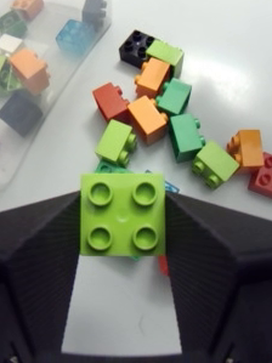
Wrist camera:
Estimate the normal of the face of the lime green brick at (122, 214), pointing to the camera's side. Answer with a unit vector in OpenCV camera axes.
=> (0.06, -0.18, -0.98)
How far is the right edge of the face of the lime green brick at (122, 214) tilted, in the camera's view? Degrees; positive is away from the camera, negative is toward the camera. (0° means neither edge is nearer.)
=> 1
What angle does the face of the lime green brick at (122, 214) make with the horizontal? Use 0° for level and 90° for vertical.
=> 7 deg
